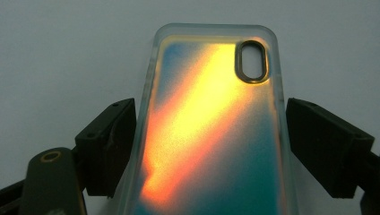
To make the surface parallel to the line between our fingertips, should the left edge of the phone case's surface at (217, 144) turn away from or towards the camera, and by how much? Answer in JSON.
{"turn": "towards", "degrees": 3}
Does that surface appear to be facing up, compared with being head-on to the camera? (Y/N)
Y
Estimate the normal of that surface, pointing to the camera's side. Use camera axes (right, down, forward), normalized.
[-0.06, -0.38, -0.92]
